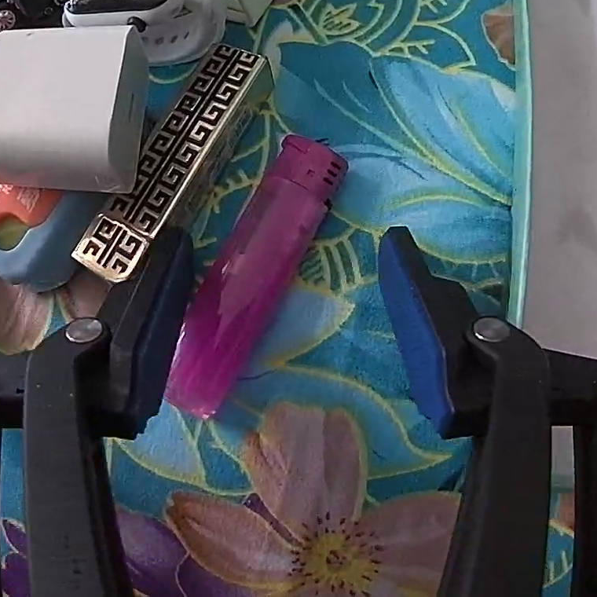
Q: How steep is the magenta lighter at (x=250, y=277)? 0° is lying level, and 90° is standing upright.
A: 1°
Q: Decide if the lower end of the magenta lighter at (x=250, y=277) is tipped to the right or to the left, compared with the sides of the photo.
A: left
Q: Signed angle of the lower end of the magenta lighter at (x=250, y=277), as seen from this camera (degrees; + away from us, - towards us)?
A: -5
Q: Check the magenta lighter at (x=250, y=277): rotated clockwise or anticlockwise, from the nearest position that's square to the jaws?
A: clockwise
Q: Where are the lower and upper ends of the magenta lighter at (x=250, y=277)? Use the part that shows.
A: (x=180, y=410) and (x=318, y=141)
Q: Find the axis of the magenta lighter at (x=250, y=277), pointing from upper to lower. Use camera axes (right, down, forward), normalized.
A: (-0.43, 0.90, -0.08)
